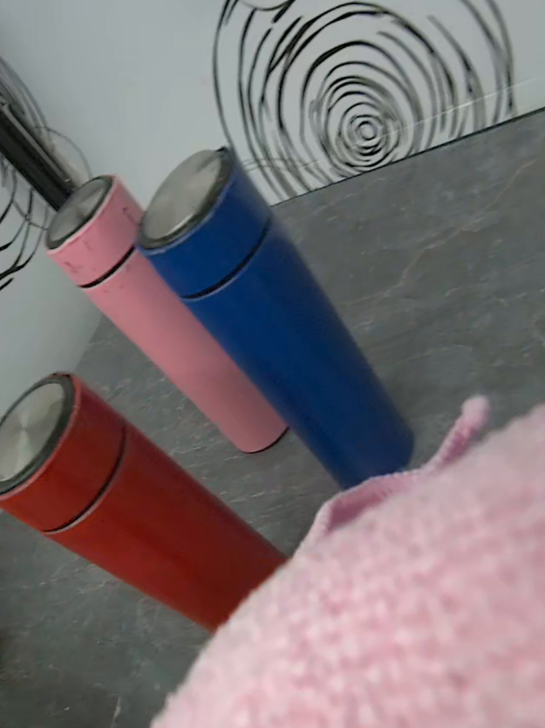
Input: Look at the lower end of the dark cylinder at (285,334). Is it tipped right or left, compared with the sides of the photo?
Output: right
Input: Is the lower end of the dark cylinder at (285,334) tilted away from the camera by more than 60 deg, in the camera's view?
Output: no
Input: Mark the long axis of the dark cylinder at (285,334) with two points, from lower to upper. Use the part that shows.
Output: (391,476) and (167,177)
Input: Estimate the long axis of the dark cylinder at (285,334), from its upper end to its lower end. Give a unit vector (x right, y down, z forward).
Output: x=0.54, y=0.61, z=0.58
